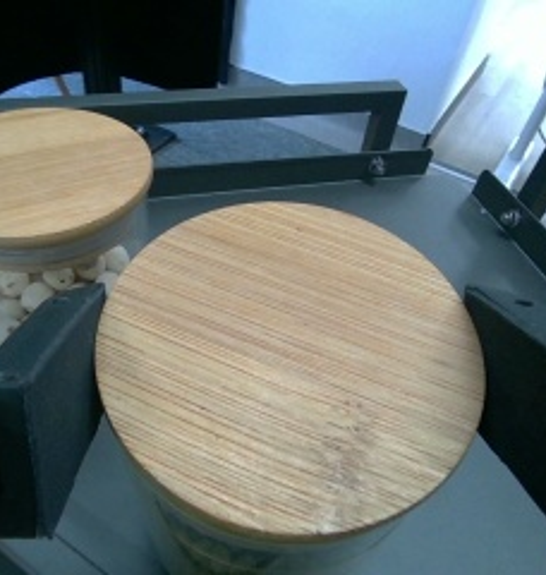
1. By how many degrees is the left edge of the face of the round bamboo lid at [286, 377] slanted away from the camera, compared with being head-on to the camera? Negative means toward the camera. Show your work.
Normal (right, down, forward): (0.09, -0.63, -0.77)
Result: -8
